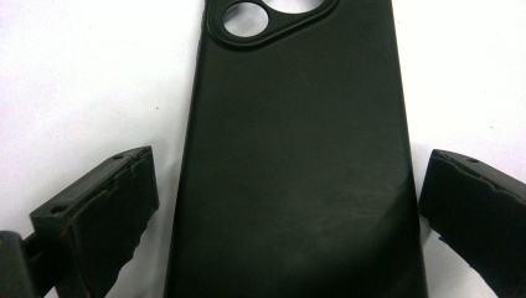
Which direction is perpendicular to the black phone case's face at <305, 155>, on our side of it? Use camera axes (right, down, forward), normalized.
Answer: [-0.02, -0.24, -0.97]
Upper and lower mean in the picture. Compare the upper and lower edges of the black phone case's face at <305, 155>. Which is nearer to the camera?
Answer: The lower edge
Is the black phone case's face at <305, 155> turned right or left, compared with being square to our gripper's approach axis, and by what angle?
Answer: 1 deg left
